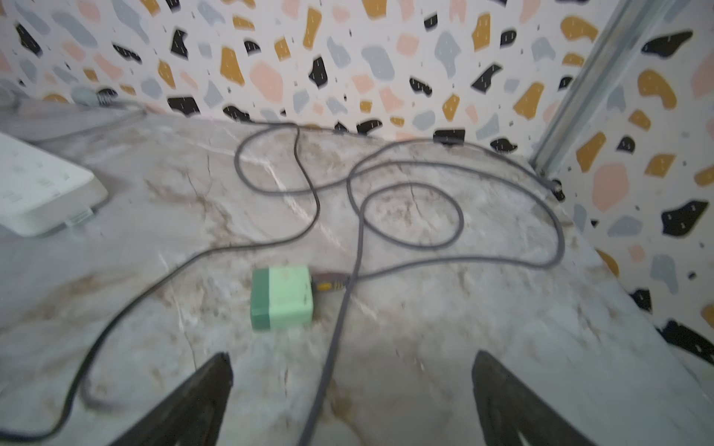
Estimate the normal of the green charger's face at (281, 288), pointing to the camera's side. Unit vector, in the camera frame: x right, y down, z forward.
(0.14, -0.71, -0.69)
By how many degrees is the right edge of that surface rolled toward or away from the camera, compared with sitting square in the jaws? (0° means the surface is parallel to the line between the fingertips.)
Away from the camera by 7°
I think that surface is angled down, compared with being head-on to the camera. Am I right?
No
